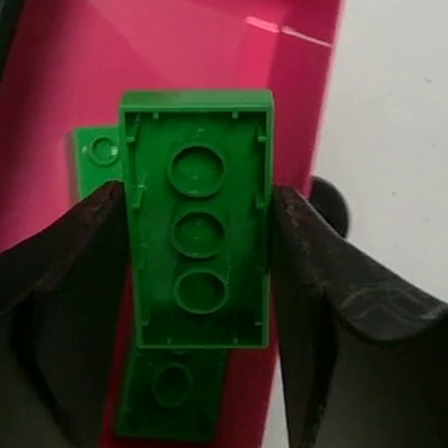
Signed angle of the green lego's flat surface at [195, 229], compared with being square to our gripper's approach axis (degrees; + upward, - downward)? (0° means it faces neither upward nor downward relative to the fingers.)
39
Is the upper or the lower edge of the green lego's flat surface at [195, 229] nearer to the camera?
Upper.
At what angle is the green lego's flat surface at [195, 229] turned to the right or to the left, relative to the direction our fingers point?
2 deg right.
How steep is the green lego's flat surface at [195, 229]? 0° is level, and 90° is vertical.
25 deg.
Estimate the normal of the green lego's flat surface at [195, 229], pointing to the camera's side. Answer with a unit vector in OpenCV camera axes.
x=0.02, y=0.34, z=-0.94
